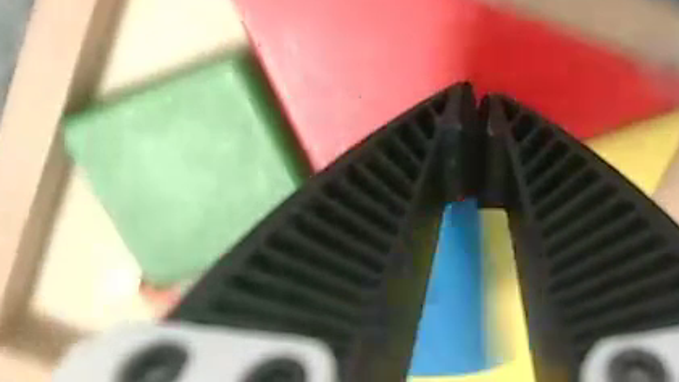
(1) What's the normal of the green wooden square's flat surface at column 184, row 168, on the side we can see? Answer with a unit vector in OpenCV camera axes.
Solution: x=-0.24, y=0.45, z=-0.86
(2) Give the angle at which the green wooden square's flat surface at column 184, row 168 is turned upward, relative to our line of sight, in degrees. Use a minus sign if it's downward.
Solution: -27
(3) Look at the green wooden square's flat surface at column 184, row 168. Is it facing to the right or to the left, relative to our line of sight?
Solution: Left.
